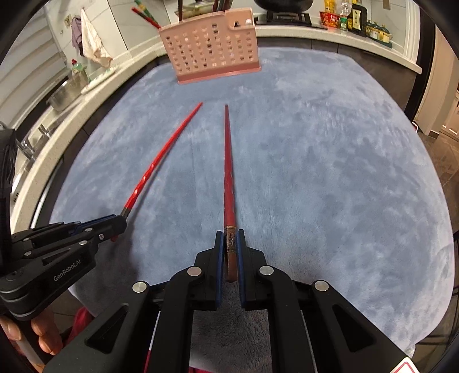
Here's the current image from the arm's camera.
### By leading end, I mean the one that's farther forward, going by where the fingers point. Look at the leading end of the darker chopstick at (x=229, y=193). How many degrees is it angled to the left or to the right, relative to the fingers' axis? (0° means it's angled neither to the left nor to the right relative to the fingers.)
2° left

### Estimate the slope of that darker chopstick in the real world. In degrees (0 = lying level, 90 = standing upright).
11°

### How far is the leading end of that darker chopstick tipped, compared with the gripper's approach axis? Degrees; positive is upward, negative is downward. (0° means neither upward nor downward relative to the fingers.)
34

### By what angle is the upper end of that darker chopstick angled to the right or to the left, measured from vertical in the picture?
2° left

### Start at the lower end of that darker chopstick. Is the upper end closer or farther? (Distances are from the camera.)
farther

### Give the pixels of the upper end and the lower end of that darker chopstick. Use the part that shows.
(x=226, y=104) and (x=232, y=282)

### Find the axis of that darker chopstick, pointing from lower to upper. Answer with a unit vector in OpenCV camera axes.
[-0.03, -0.73, 0.68]

